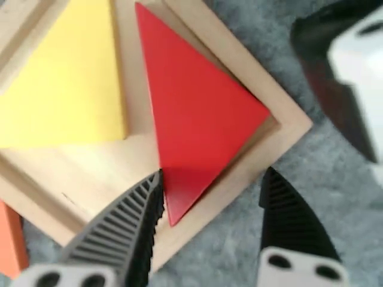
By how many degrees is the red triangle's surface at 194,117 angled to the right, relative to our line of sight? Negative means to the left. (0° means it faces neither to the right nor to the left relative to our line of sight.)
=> 1
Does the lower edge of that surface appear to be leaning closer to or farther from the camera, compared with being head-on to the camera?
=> farther
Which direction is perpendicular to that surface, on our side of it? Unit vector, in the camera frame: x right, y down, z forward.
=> (0.00, 0.28, -0.96)
